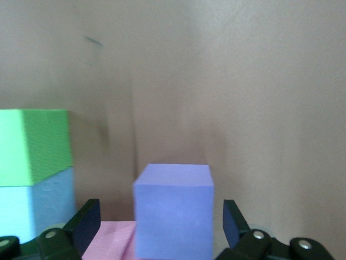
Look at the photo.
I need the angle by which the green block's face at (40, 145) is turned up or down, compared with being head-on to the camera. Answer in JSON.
{"direction": "up", "degrees": 3}
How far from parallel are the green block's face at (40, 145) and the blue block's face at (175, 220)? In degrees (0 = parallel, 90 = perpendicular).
90°
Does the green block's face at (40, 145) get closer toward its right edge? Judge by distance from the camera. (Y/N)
N
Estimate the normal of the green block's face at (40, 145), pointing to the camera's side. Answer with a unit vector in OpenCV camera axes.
x=0.99, y=-0.05, z=-0.10
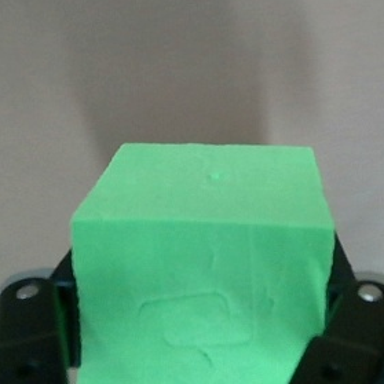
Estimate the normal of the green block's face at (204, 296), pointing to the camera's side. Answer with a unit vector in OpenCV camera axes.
x=-0.08, y=0.36, z=-0.93
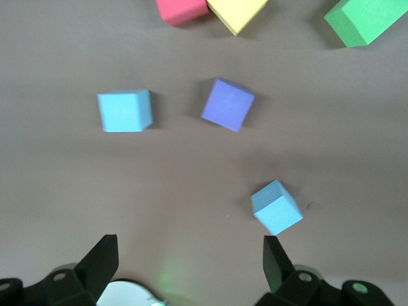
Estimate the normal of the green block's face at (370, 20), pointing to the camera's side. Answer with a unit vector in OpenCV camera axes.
x=-0.07, y=0.30, z=-0.95
